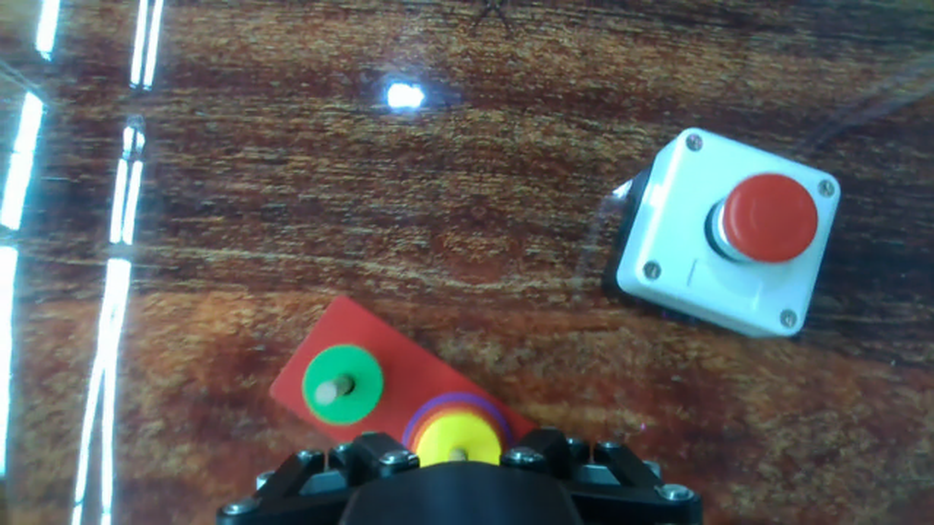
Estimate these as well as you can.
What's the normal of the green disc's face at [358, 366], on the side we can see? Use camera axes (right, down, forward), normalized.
(0.10, -0.15, -0.98)
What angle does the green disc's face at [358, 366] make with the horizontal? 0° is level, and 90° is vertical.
5°
